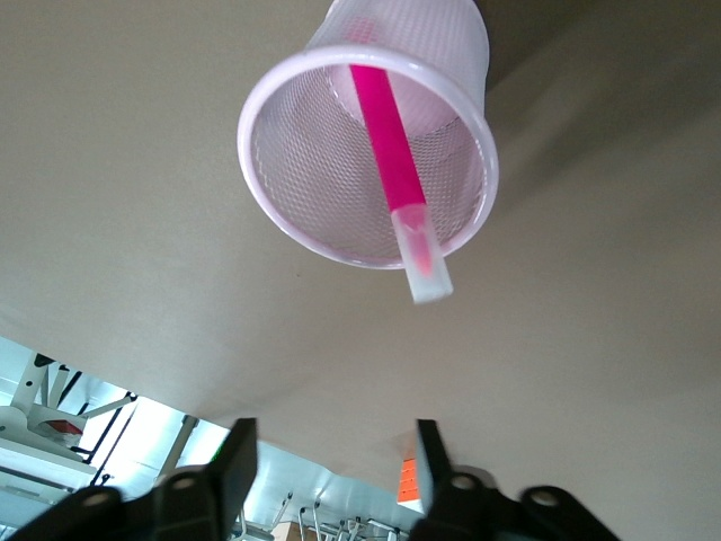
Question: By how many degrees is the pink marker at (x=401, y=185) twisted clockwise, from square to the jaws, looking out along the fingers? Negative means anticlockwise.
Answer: -13

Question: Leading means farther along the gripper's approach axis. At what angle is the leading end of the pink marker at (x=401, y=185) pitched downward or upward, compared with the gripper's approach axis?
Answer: Upward by 71 deg

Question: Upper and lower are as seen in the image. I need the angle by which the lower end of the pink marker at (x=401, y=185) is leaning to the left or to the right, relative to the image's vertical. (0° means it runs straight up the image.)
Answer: To the right by 16 deg

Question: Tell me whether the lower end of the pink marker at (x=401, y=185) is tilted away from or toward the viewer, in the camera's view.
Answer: Toward the viewer

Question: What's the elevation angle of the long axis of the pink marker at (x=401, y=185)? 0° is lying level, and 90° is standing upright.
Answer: 55 deg

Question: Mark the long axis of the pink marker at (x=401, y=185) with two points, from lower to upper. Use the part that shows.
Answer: (x=433, y=300) and (x=366, y=60)

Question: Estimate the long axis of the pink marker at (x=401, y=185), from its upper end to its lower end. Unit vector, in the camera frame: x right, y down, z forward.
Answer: [0.22, 0.94, -0.26]

